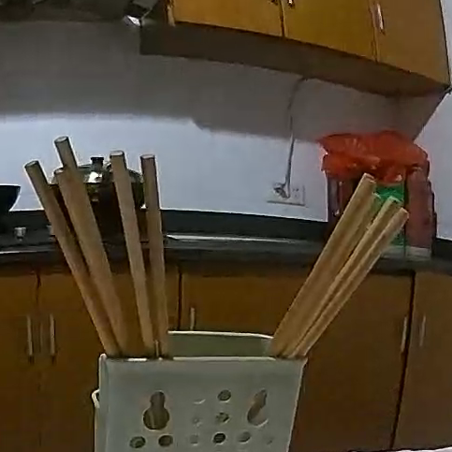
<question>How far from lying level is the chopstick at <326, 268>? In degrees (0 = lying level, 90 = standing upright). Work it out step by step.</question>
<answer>Ends: upper <375, 179>; lower <273, 357>
Axis, lower to upper (right, down, forward): [0.46, -0.88, -0.13]
Up: [0.05, -1.00, -0.01]
Result: 64 degrees</answer>
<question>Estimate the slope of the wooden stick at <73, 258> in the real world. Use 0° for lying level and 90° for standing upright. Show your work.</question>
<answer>Ends: upper <32, 161>; lower <113, 357>
Axis, lower to upper (right, down, forward): [-0.20, -0.89, -0.41]
Up: [0.05, -1.00, -0.01]
Result: 62 degrees</answer>
